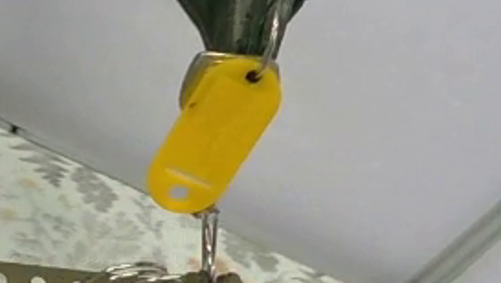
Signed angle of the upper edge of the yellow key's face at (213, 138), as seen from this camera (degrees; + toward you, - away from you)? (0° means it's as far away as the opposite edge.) 23
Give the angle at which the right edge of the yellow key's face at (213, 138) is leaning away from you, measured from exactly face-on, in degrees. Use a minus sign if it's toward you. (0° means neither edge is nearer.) 7
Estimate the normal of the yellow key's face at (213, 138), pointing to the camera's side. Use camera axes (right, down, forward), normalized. [0.15, 0.40, -0.90]
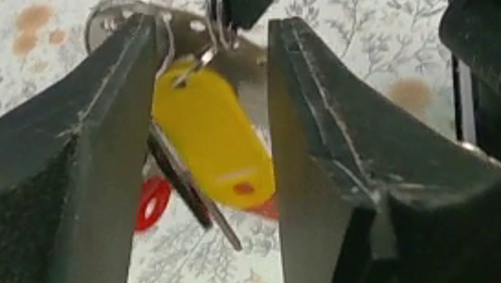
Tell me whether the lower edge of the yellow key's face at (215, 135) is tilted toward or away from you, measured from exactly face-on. away from me
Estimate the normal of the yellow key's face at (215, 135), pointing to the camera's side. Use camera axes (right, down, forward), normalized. [0.07, 0.57, -0.82]
